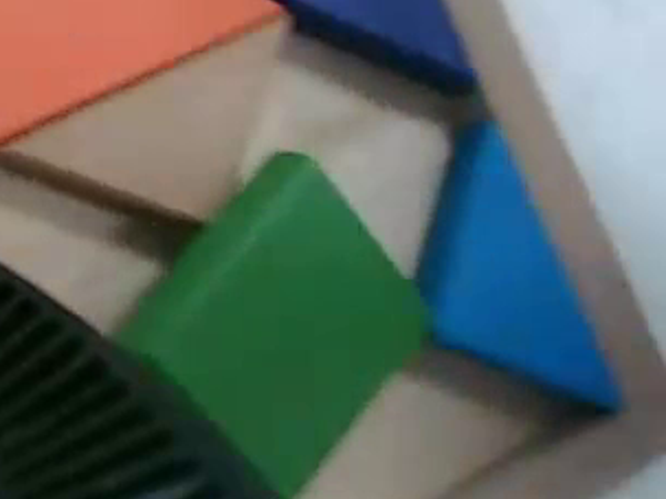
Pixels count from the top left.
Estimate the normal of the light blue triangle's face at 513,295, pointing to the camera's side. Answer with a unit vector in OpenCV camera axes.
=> [0.50, -0.04, -0.86]
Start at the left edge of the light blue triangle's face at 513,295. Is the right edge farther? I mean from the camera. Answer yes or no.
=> Yes.
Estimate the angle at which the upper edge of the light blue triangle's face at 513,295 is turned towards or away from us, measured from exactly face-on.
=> Away from us by 1°.
